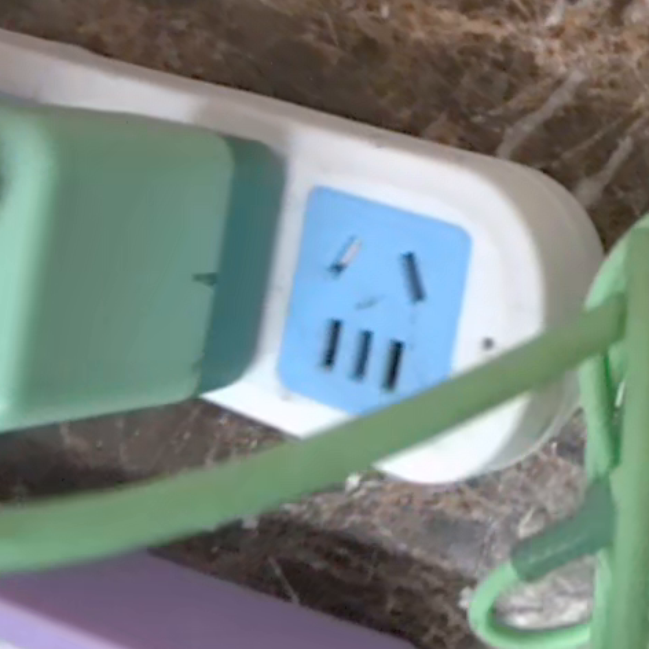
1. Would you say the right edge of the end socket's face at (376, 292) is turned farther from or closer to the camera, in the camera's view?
Closer to the camera.
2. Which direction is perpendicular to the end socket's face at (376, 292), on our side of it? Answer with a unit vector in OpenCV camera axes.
x=-0.62, y=0.09, z=-0.78
